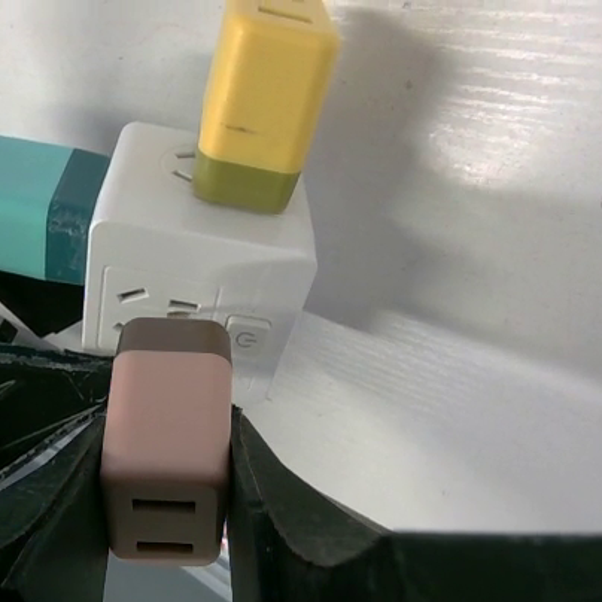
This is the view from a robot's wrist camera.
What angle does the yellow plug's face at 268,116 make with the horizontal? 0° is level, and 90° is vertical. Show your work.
Normal (right, down, forward): [0.05, 0.52, -0.85]
Up: [-0.53, 0.30, -0.80]
Result: 36°
